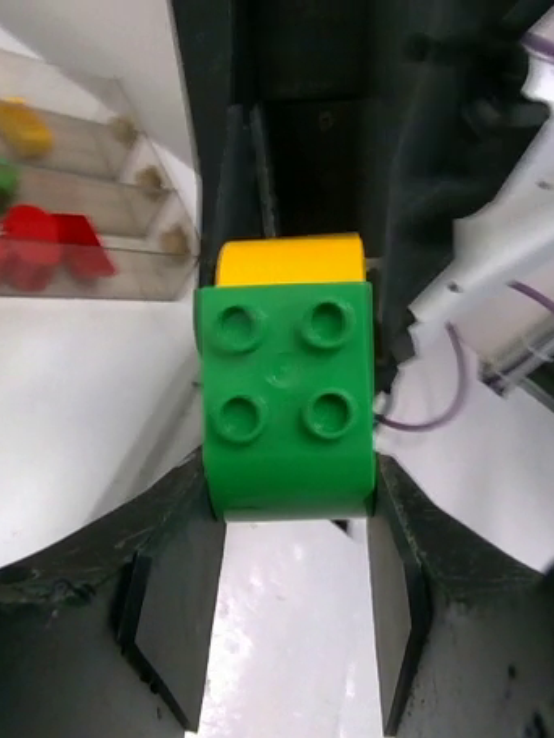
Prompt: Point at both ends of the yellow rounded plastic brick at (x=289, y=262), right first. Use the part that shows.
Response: (x=364, y=255) and (x=214, y=268)

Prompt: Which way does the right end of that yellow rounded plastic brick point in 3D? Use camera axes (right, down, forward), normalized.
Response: x=0.99, y=-0.11, z=0.04

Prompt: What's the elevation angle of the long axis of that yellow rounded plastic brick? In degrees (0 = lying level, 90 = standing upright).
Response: 35°

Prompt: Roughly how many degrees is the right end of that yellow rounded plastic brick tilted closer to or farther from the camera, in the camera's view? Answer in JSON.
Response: {"direction": "farther", "degrees": 4}

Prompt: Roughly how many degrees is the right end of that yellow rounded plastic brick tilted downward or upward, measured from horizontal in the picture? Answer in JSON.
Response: {"direction": "up", "degrees": 5}

